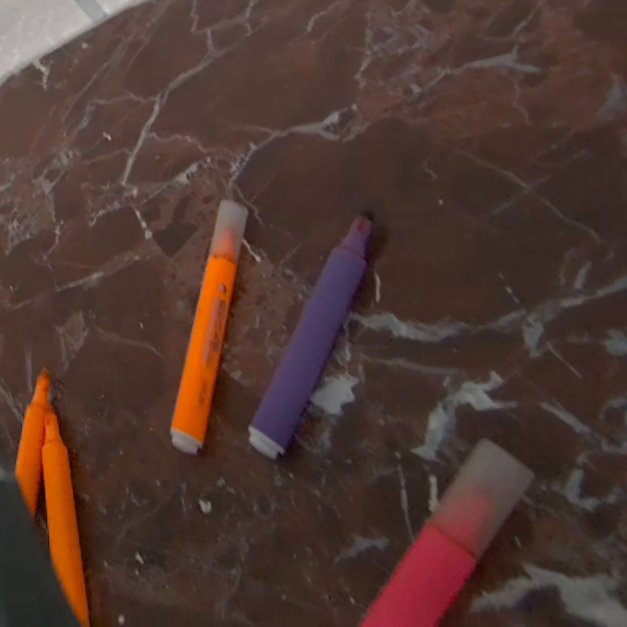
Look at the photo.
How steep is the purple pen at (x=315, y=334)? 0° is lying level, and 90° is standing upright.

0°.

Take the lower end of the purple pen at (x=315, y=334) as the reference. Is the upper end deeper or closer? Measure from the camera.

Deeper.

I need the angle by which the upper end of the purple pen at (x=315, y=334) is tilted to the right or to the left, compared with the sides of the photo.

To the right by 24°.

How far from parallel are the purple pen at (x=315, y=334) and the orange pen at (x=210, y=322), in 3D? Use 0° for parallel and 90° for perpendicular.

17°.

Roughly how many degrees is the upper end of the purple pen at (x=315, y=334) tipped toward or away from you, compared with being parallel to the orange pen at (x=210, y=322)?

Toward me by 9°.

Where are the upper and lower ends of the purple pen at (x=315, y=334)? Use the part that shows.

(x=368, y=216) and (x=262, y=453)

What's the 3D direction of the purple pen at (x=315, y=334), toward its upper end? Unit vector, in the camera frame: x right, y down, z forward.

(0.43, -0.87, 0.24)

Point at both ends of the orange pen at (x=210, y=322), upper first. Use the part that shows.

(x=234, y=202) and (x=184, y=452)

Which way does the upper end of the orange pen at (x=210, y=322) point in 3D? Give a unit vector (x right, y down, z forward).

(0.18, -0.90, 0.40)

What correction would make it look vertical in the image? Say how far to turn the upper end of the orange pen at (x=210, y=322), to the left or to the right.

Turn it to the left by 11°.

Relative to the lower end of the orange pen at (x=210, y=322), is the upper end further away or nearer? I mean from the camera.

Further away.

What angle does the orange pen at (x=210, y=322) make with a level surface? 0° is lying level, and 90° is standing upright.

0°.

